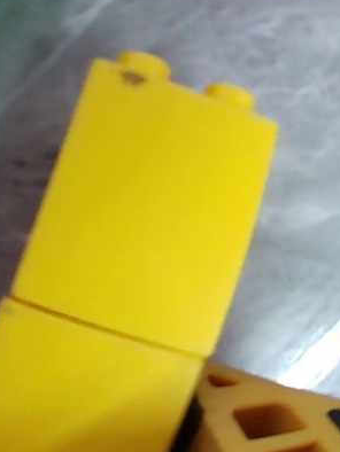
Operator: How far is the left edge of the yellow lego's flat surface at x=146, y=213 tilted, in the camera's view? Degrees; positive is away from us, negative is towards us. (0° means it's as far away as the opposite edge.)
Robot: -9
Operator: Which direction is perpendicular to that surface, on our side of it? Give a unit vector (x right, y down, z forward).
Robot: x=0.20, y=-0.01, z=-0.98
